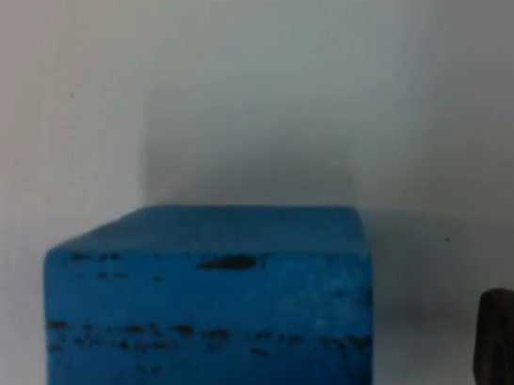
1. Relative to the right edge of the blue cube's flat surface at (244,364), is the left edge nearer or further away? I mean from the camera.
Further away.
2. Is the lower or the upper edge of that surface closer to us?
Upper.
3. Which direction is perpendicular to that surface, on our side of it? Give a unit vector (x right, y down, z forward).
[-0.14, 0.10, -0.99]
